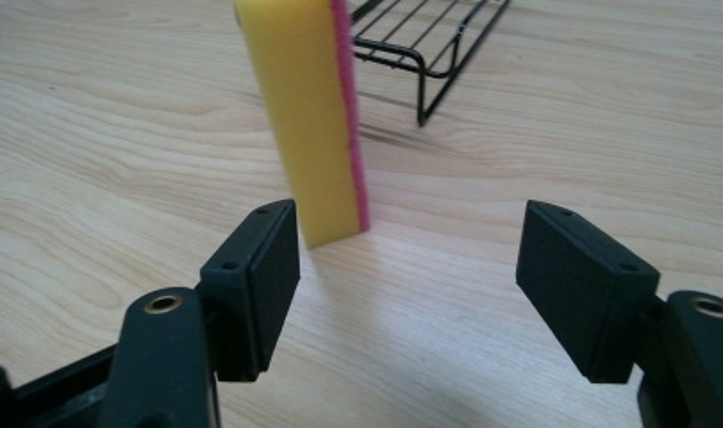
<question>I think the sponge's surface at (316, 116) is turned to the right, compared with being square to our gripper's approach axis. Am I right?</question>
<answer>Yes</answer>
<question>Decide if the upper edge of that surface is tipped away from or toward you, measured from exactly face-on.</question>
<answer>Toward</answer>
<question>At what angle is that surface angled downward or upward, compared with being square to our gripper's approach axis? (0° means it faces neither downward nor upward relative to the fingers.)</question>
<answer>31° down</answer>
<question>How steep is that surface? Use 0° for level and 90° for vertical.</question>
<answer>90°</answer>
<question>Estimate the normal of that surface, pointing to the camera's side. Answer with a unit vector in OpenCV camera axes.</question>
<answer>x=0.23, y=0.73, z=-0.65</answer>
